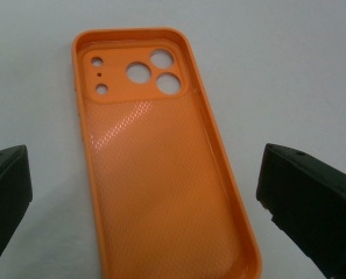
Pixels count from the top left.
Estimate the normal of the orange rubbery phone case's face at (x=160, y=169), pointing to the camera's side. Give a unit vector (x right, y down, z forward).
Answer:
[0.33, -0.37, -0.87]
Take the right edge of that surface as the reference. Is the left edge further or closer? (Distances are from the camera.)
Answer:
Closer.
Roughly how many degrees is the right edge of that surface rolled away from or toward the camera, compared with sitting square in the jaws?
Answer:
Away by 8°.
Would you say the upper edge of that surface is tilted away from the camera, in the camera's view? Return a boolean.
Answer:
True
